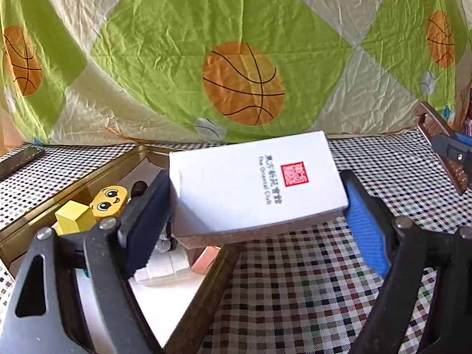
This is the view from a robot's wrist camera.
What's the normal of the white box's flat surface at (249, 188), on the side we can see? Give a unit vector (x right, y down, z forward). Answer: (-0.09, -0.37, -0.93)
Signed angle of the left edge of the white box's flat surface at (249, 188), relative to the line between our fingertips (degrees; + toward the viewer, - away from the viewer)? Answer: -2
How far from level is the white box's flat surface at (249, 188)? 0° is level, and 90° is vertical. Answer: 39°
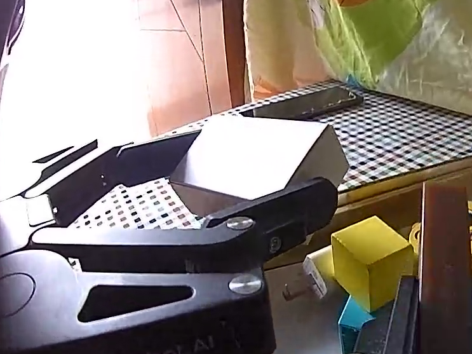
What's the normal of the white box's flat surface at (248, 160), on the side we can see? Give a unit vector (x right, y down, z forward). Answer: (-0.55, -0.62, -0.56)
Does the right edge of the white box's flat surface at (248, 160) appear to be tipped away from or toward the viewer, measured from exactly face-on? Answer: toward
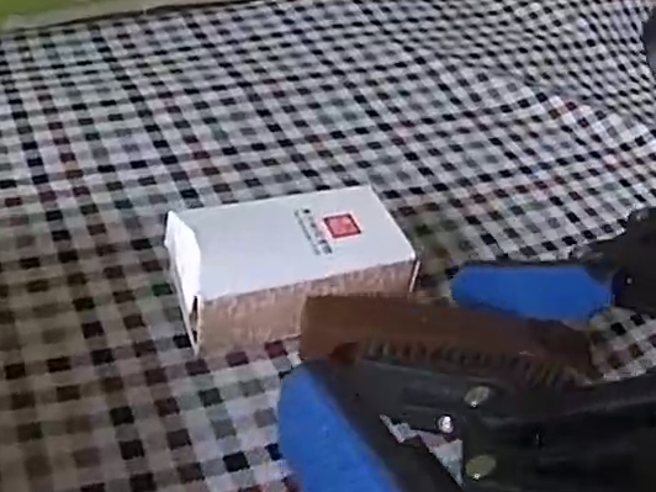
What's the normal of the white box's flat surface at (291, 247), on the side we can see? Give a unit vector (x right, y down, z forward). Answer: (0.17, -0.73, -0.66)
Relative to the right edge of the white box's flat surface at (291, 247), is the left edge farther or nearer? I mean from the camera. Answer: nearer
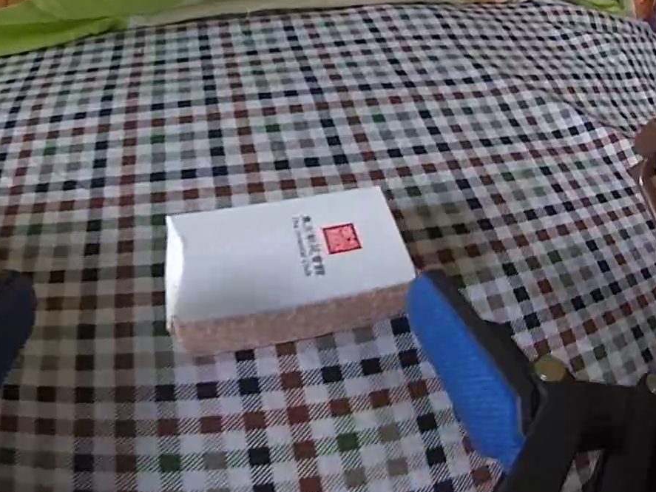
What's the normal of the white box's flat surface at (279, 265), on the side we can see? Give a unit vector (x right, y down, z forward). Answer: (0.12, -0.51, -0.85)
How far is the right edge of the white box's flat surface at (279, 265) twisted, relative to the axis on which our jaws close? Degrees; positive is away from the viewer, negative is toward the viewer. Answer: -5
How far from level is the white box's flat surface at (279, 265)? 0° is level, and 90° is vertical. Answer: 3°
